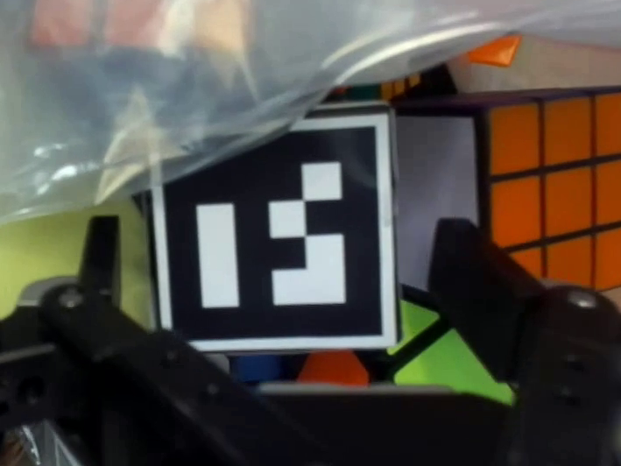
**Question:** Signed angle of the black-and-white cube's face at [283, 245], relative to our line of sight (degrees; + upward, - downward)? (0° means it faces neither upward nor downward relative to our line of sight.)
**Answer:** -13

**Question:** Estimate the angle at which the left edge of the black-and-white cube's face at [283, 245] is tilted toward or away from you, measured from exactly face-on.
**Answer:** 7° toward me

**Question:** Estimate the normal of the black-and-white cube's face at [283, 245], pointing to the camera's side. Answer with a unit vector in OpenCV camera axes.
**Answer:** x=0.16, y=0.20, z=-0.97

